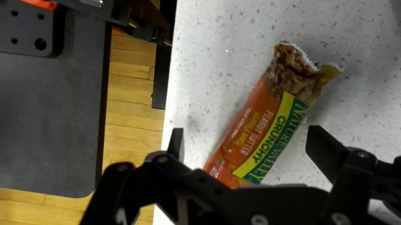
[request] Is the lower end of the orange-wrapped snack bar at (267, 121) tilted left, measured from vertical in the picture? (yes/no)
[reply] yes
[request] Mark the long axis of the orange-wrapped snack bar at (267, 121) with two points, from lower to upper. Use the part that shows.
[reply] (225, 186) and (311, 52)
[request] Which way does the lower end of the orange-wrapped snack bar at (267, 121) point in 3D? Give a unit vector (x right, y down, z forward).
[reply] (-0.50, 0.85, 0.15)
